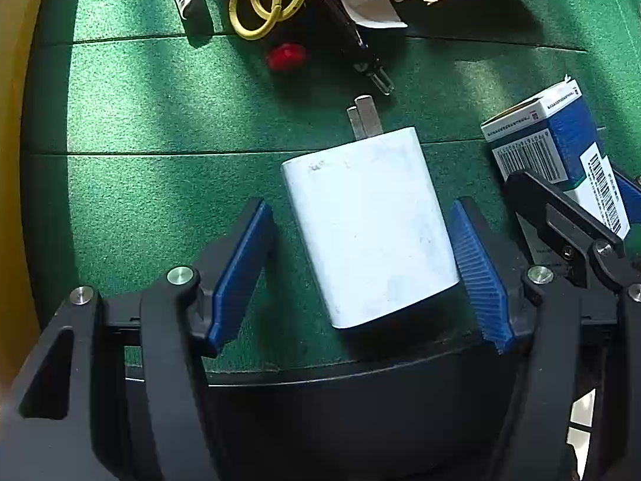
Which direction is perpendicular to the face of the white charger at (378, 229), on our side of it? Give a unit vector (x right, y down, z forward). (0.12, 0.08, -0.99)
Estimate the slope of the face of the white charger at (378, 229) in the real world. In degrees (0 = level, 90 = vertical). 1°.
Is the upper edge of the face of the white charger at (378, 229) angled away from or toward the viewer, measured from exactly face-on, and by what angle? 2° toward the viewer.
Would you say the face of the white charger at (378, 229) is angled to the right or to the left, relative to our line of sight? To the right.
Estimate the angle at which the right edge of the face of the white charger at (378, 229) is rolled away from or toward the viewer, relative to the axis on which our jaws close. 12° away from the viewer.
